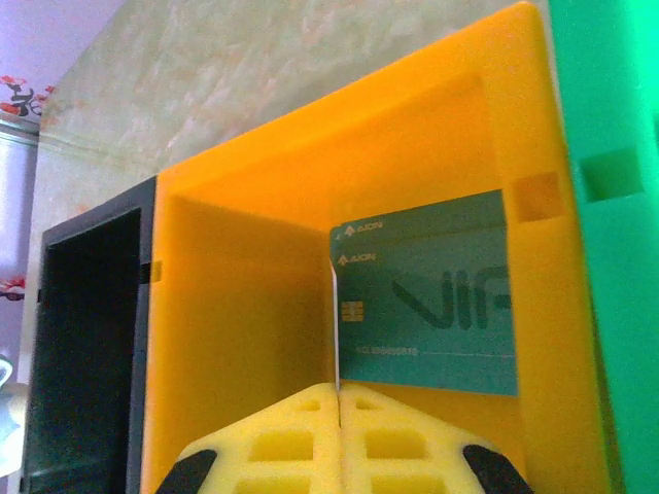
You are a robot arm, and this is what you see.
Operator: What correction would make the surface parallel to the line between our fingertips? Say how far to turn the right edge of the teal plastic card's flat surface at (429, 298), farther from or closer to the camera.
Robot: Turn it farther from the camera by 38°.
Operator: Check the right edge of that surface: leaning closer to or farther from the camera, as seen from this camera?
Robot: Closer.
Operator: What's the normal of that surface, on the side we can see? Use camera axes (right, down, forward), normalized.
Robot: (-0.63, -0.11, -0.77)
